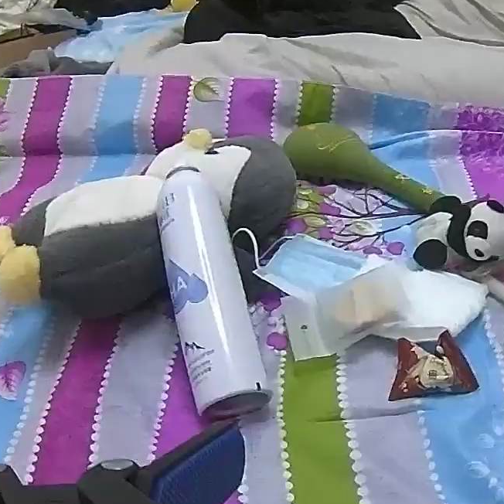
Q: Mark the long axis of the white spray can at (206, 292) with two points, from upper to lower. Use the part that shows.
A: (185, 165) and (235, 417)
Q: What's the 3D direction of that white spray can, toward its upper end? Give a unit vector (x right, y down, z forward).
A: (-0.20, -0.83, 0.52)
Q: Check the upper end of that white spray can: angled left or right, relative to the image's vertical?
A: left
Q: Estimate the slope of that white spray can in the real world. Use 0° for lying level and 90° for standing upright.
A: 23 degrees
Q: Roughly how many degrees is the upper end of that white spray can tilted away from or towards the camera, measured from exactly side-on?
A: 30 degrees away from the camera
